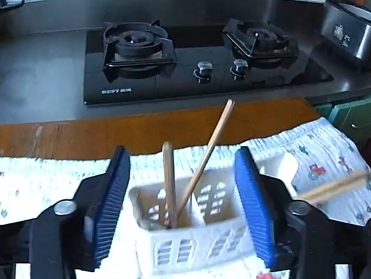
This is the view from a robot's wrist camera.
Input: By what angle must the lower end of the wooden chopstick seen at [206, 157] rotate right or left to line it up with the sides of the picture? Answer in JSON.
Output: {"turn": "right", "degrees": 26}
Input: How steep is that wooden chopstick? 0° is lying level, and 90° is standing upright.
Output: 60°
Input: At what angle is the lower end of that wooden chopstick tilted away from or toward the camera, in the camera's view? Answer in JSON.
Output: {"direction": "away", "degrees": 18}
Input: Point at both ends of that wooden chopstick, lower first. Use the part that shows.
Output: [178, 213] and [232, 100]
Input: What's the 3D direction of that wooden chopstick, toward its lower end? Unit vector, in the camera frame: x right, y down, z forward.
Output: [-0.39, 0.88, 0.27]
